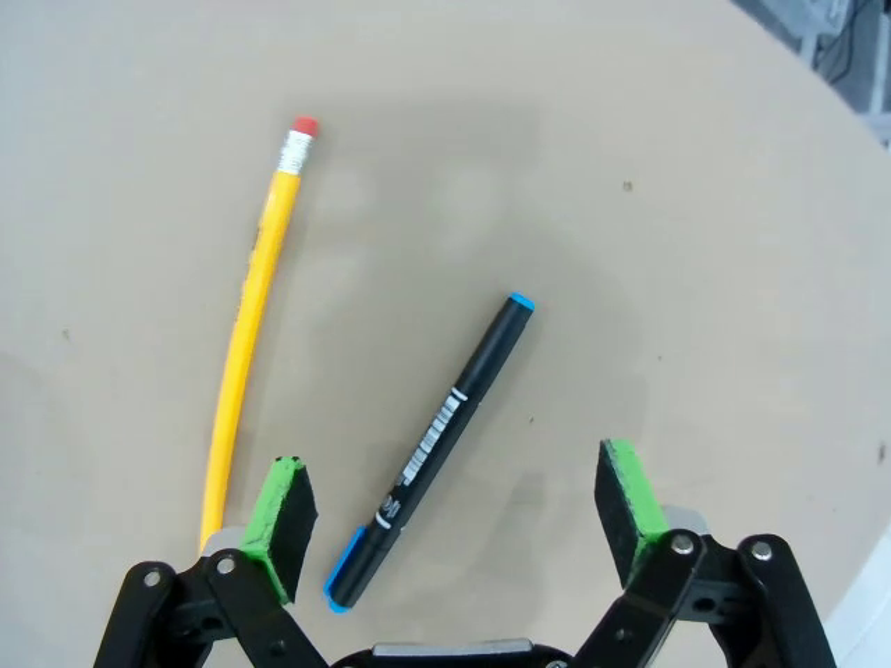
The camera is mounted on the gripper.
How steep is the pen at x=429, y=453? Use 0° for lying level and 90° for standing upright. 1°.
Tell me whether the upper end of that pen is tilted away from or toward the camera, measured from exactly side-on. Toward.
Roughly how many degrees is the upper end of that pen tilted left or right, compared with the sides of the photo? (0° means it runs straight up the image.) Right by 32°.
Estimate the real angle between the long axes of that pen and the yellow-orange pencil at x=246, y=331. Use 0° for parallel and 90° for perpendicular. 12°.
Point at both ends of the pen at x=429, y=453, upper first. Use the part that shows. x=525, y=297 and x=330, y=608
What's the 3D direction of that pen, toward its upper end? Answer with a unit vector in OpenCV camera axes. [0.51, -0.85, -0.12]
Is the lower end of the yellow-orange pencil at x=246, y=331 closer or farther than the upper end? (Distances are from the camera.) Farther.
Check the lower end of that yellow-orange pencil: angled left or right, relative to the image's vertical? Left.
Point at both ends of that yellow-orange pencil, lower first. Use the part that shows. x=207, y=550 and x=309, y=117
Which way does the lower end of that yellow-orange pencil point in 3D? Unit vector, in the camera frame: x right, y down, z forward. [-0.32, 0.93, 0.18]
